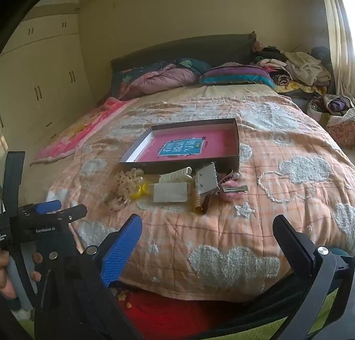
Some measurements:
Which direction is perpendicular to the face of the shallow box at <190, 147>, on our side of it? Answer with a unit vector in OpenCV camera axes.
(-0.24, -0.77, -0.59)
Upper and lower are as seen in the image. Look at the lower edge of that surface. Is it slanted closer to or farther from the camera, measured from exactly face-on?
closer
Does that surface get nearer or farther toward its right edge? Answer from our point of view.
nearer
